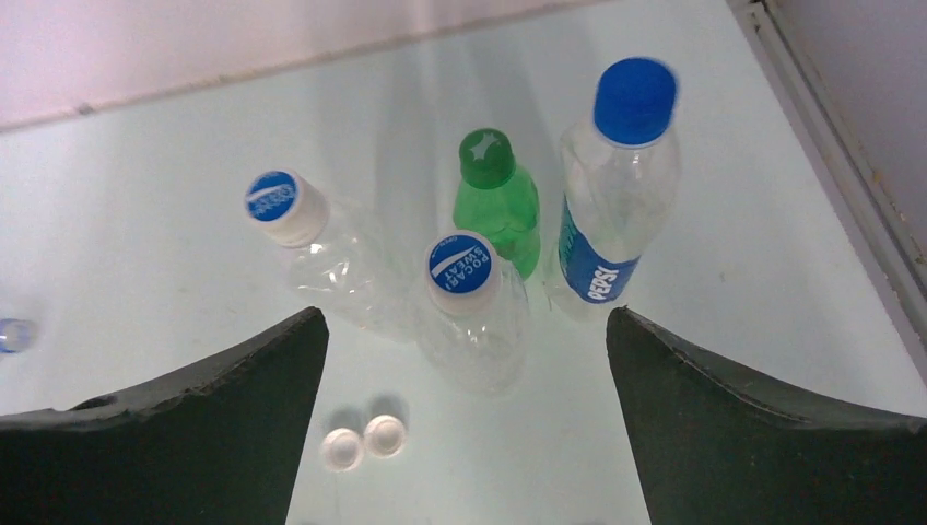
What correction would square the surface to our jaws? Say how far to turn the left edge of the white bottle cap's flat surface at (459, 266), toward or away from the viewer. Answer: turn it toward the viewer by 7°
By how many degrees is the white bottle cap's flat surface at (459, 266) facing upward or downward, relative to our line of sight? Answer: up by 9°
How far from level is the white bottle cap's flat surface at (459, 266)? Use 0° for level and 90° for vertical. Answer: 13°
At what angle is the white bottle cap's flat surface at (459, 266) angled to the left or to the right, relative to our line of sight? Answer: left by 9°
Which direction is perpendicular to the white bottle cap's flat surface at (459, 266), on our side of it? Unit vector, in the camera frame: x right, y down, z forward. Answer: [-0.14, -0.17, -0.98]
